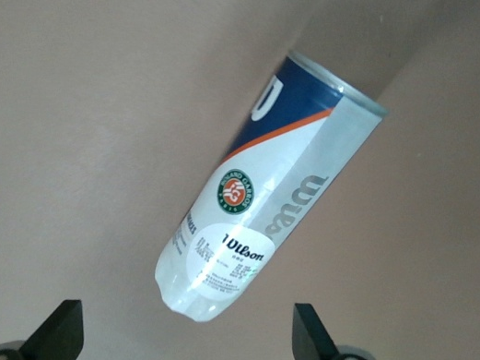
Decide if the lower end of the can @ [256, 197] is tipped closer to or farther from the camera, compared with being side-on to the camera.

Farther.

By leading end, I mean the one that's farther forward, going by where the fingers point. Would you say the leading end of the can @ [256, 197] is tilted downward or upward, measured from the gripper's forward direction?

Down.

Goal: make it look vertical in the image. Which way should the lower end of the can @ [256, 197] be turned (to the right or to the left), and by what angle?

Turn it 34° right.

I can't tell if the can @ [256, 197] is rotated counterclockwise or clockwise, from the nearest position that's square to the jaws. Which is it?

CW.

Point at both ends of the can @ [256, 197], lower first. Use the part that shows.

[177, 314] and [337, 77]

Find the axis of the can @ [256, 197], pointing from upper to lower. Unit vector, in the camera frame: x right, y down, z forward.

(-0.50, 0.79, 0.35)

